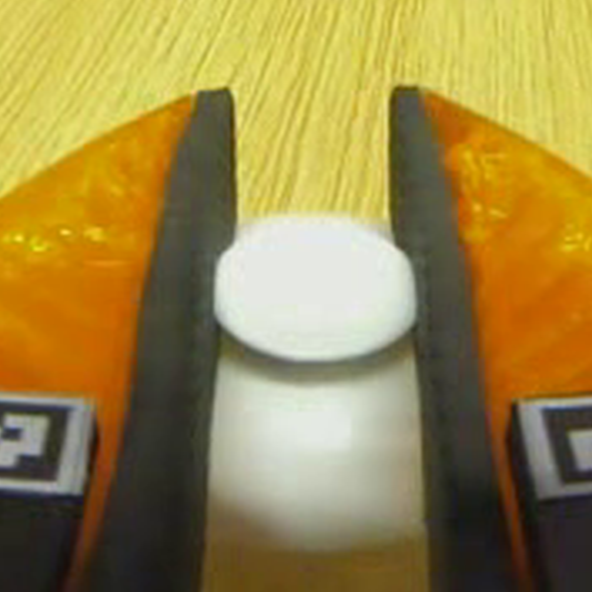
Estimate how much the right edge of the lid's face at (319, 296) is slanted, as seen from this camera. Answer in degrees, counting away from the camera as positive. -1
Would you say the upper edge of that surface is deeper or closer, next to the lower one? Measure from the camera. Deeper.
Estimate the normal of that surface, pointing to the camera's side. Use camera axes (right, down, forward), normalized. [-0.03, -0.57, -0.82]
